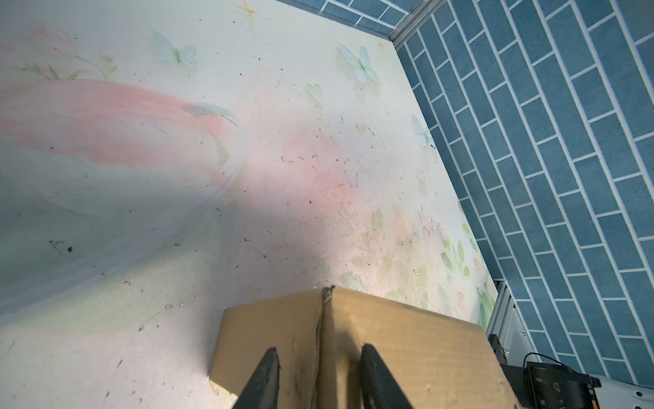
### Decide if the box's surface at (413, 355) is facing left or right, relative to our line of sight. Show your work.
Normal (right, down, forward): (0.66, -0.46, -0.59)
Result: right

